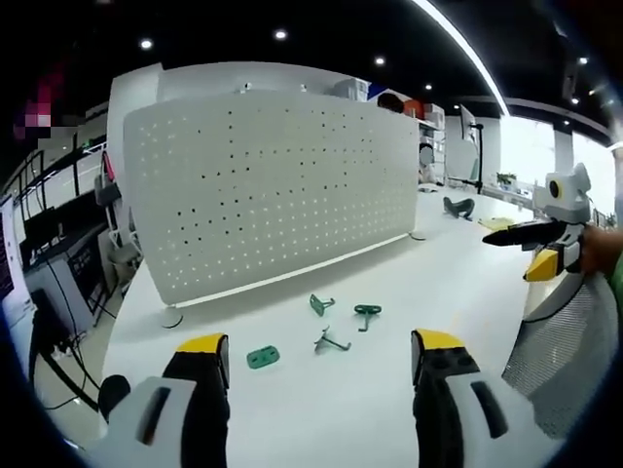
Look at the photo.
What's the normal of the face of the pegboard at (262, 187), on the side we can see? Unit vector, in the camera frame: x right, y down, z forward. (0.48, 0.29, -0.82)
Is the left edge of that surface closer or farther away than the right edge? Closer.
